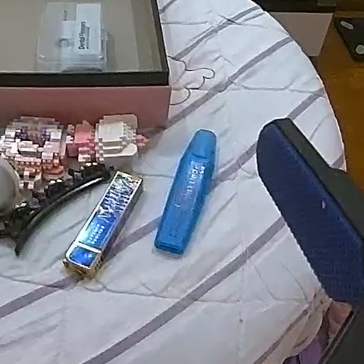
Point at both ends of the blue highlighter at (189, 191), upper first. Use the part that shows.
(208, 130) and (168, 252)
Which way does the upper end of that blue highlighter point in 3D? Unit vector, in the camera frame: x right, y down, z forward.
(0.25, -0.82, 0.51)
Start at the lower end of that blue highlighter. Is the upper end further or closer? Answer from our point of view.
Further
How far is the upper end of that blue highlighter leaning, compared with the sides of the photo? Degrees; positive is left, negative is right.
-18
